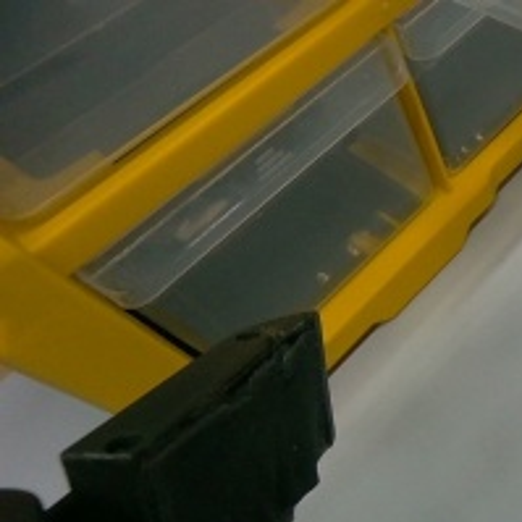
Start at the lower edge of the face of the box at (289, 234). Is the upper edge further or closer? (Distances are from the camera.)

Closer

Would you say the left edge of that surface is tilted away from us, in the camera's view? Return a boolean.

False

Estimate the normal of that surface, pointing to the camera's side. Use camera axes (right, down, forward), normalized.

(0.51, 0.42, -0.75)

